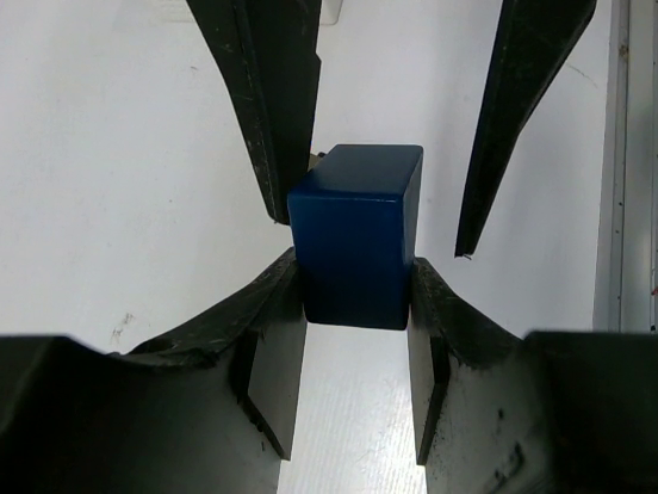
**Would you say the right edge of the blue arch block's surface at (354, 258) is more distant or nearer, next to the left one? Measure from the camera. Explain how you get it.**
Normal (right, down, forward): x=-0.30, y=0.49, z=-0.81
Result: nearer

